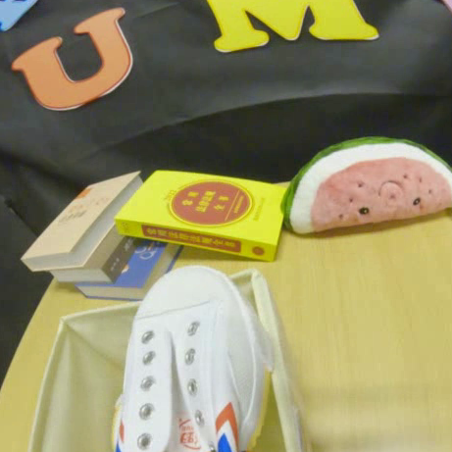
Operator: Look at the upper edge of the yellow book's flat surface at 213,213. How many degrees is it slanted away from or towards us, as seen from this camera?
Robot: away from us by 49°
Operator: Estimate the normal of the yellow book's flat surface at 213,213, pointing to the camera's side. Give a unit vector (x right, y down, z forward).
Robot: [-0.02, -0.72, -0.69]
